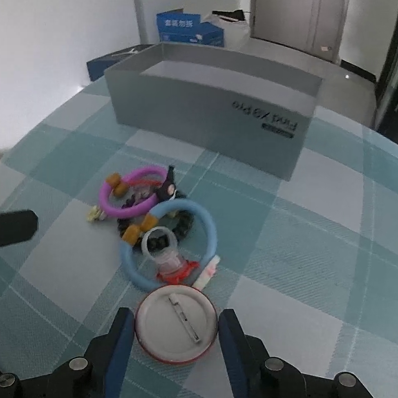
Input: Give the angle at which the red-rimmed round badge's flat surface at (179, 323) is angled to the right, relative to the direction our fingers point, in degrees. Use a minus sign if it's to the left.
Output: -1
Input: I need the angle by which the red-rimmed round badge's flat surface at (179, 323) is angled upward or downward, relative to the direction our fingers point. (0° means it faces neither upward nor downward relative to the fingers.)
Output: upward by 37 degrees
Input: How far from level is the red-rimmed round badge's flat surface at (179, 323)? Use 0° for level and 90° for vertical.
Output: 6 degrees
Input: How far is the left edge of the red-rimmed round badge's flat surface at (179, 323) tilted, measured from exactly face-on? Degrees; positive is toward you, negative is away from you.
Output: 0
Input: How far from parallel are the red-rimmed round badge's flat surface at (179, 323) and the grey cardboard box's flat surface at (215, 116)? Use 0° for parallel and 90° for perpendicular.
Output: 88 degrees
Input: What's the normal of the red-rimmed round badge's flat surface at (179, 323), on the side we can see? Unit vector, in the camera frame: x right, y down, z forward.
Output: x=0.07, y=-0.56, z=-0.83
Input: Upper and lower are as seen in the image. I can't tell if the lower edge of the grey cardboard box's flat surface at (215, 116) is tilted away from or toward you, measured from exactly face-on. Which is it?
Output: away from me
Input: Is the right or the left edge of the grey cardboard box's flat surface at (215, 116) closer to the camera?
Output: the right edge
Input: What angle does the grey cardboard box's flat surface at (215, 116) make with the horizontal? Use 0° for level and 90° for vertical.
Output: 90 degrees
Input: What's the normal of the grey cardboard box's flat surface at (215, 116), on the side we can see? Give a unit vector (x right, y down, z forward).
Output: x=-0.48, y=0.68, z=-0.55
